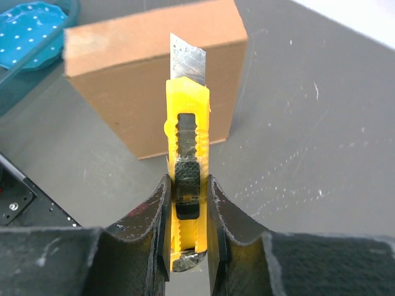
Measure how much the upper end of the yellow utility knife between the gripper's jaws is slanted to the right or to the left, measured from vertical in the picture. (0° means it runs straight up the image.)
0 degrees

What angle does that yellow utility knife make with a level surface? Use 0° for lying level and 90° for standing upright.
36 degrees

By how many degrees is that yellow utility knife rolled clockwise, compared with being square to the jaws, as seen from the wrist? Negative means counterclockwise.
0

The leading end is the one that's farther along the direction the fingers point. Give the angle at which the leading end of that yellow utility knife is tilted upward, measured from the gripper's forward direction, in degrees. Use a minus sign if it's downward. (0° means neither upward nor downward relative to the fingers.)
57

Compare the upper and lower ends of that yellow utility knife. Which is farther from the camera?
lower

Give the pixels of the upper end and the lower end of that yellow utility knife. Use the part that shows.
187,34 and 188,270

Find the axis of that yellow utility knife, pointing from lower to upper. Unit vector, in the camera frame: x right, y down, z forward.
(0.01, -0.96, -0.28)

